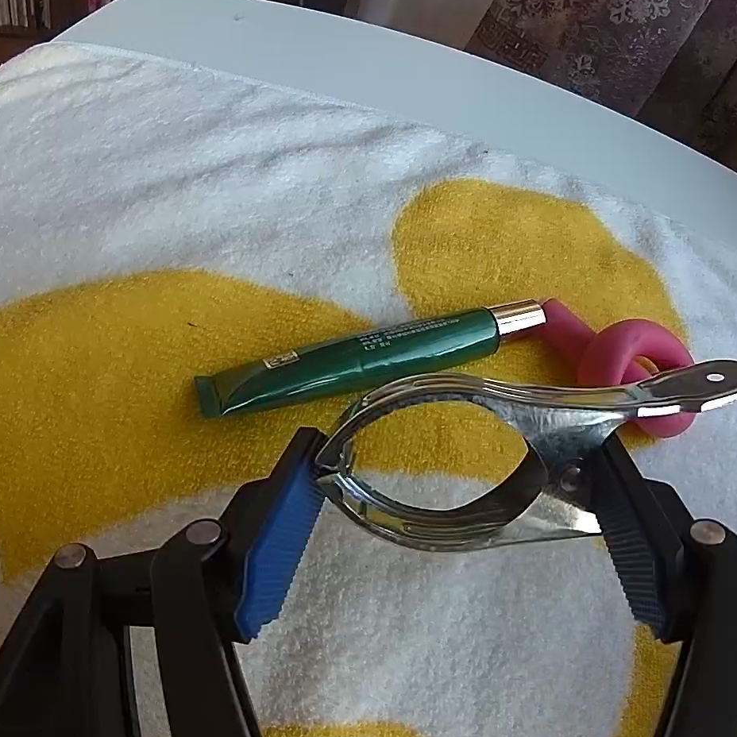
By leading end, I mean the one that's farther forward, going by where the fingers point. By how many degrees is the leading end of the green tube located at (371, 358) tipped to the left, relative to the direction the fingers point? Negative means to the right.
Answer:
-57
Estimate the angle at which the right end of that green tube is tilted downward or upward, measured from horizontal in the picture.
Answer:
Up by 15 degrees
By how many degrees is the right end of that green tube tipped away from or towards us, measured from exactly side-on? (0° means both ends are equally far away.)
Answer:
Away by 23 degrees
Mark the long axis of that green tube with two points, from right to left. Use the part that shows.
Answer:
(543, 312) and (199, 402)
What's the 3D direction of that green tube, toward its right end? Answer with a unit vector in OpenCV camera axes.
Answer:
(0.91, -0.25, 0.33)
